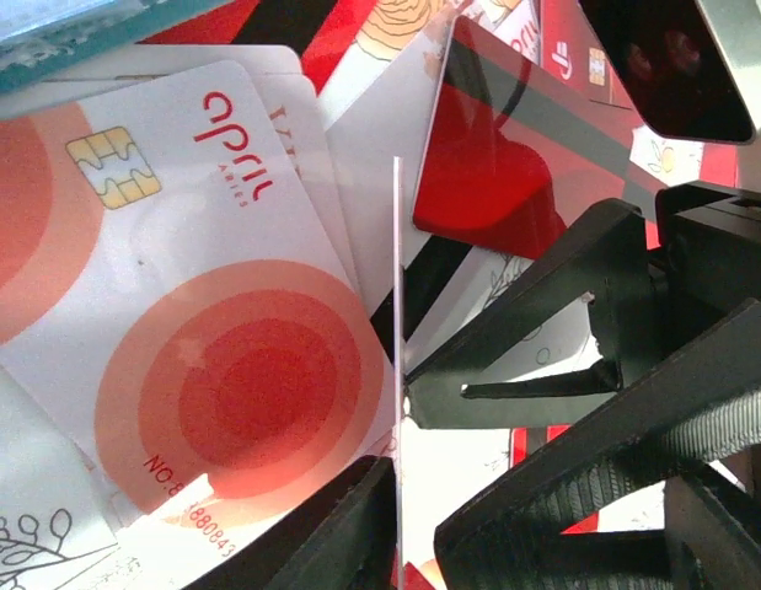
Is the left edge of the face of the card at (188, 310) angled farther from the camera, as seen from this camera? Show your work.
Normal (right, down, forward): x=0.53, y=0.14, z=-0.84
Result: No
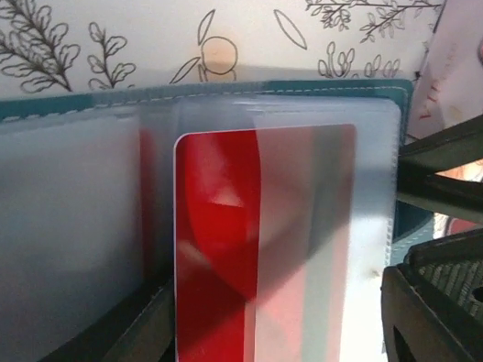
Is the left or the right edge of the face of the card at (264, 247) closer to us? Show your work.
Normal (right, down, forward): x=0.50, y=0.28, z=-0.82
Result: The left edge
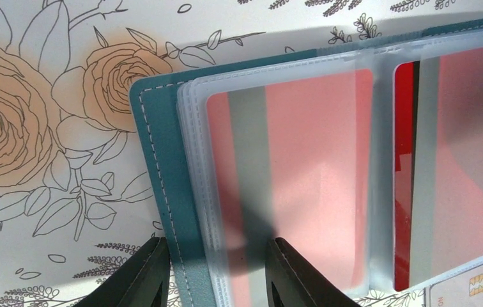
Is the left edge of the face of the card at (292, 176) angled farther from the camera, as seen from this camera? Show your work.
Normal (right, down, forward): x=0.31, y=0.28, z=-0.91
Result: No
